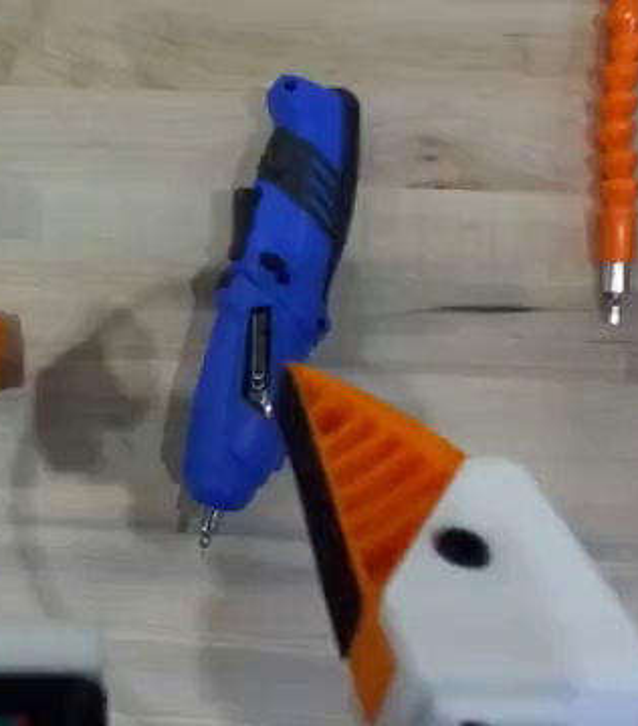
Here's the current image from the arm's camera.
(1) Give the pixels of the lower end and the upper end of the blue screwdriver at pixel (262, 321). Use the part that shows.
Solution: (197, 545) and (332, 82)
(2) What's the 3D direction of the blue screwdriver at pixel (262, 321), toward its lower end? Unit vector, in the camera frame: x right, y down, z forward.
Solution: (-0.27, 0.96, -0.08)
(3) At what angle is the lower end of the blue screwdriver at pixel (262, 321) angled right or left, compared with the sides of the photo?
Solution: 16° left
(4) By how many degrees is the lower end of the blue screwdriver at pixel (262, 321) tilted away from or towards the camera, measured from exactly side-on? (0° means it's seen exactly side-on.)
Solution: 7° towards
